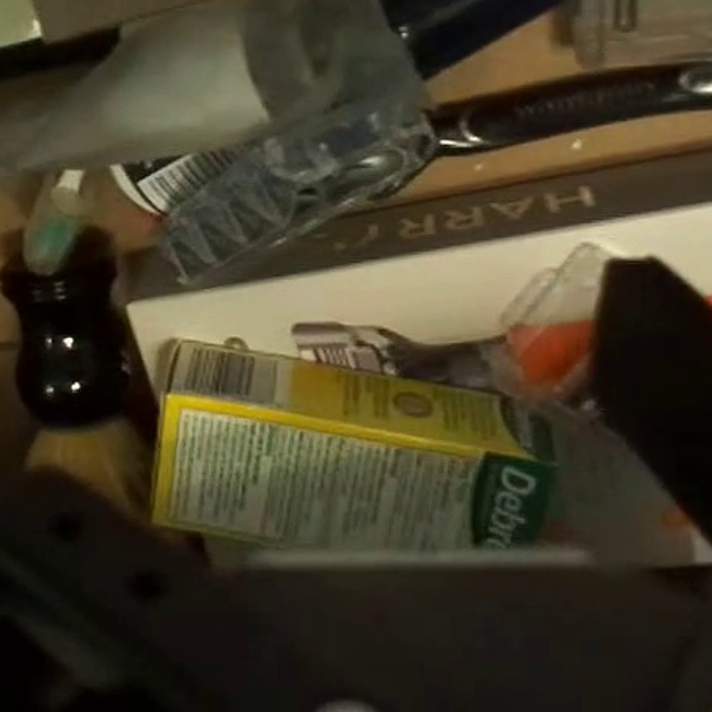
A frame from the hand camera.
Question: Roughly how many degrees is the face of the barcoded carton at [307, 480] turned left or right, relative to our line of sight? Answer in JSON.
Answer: {"direction": "left", "degrees": 5}

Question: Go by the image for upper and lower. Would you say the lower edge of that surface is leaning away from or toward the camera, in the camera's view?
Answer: away

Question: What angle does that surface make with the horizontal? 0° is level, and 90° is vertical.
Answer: 4°

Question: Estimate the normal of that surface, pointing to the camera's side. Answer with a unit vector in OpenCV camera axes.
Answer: (-0.03, 0.47, -0.88)

